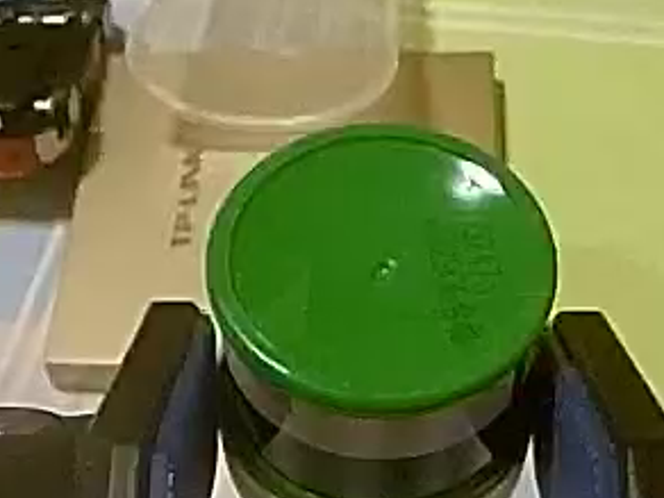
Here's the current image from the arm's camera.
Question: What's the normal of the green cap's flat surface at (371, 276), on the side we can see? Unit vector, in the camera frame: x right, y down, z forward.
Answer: x=-0.03, y=-0.57, z=-0.82

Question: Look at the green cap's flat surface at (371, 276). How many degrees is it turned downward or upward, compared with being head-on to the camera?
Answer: Upward by 34°

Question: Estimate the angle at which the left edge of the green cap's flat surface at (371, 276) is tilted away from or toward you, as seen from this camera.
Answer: Away from me by 1°

